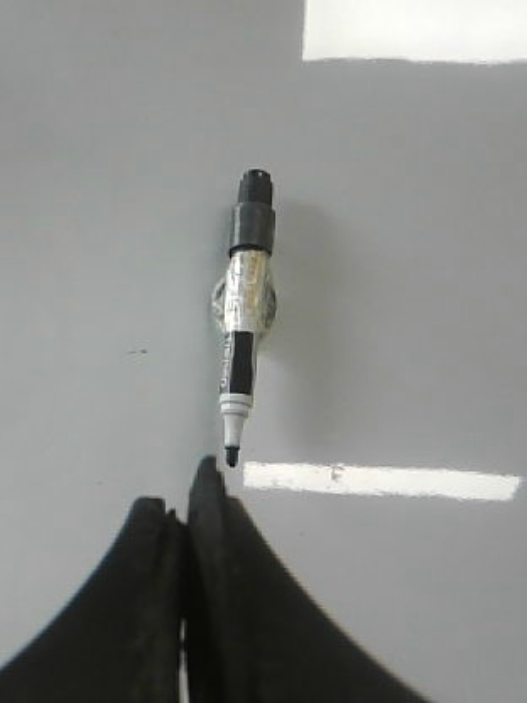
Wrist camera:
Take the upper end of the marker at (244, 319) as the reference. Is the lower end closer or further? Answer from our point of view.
Closer
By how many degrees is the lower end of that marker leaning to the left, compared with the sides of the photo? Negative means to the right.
6
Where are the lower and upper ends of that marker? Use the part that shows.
(230, 465) and (259, 169)
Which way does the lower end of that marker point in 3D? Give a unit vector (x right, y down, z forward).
[-0.08, 0.95, -0.31]
